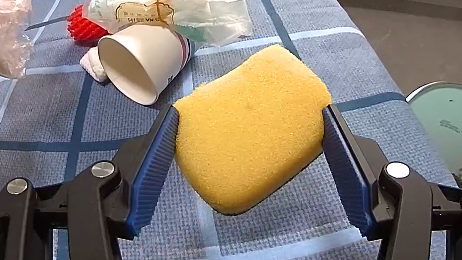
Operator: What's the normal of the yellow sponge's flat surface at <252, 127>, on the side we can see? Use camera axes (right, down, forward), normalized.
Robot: x=-0.08, y=-0.41, z=-0.91
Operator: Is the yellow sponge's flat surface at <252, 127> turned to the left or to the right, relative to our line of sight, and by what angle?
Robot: To the left by 1 degree.
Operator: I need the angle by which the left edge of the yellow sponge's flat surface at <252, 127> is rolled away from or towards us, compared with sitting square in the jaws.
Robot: Away from us by 2 degrees.
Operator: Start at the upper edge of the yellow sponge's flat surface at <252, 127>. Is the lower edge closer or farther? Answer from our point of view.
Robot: Closer.
